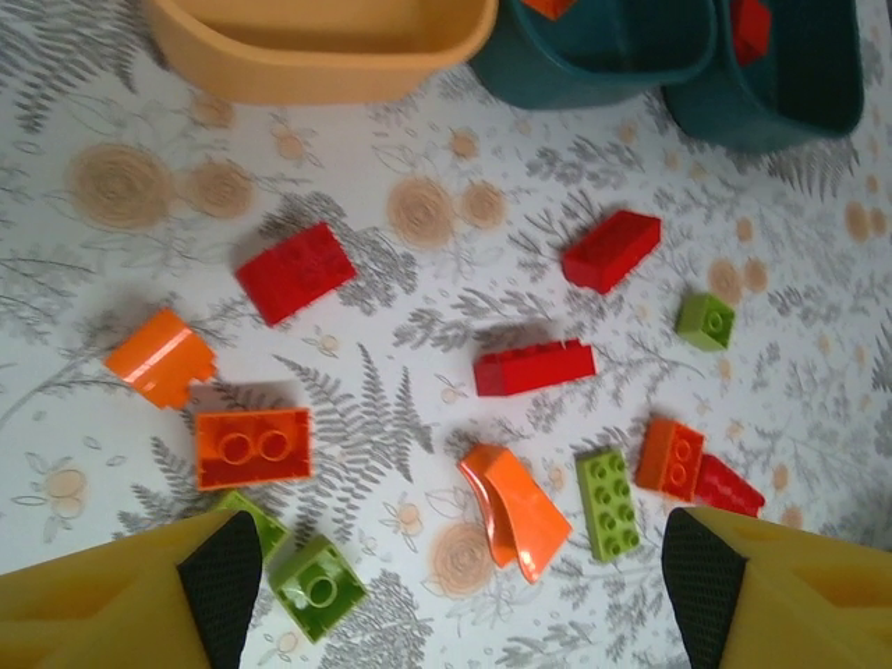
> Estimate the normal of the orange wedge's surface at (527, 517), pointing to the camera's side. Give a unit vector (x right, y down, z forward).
(0.44, -0.10, -0.89)
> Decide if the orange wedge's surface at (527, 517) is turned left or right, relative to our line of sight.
right
